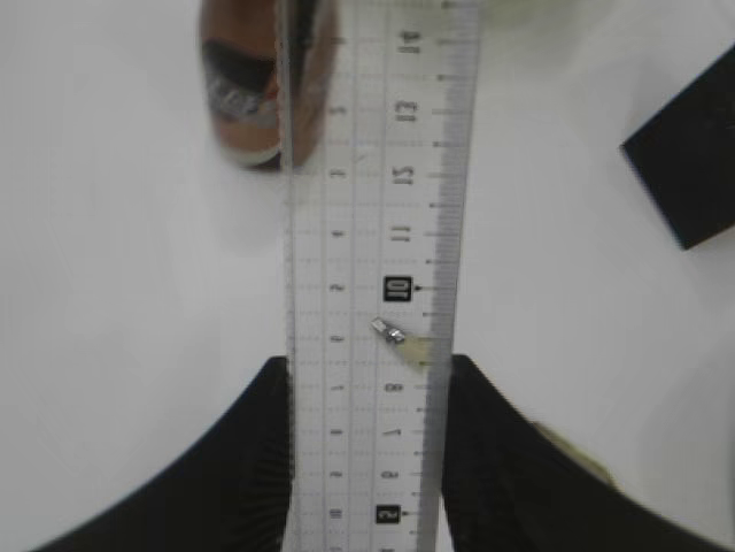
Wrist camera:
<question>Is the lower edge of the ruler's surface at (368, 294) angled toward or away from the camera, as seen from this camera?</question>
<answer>away</answer>
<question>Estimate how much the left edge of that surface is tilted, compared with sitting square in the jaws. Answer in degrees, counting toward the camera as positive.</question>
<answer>0</answer>
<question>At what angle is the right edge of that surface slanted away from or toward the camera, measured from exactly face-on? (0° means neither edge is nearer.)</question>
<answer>away by 2°</answer>
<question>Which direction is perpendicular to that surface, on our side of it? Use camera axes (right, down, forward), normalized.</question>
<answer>x=0.03, y=0.34, z=-0.94</answer>
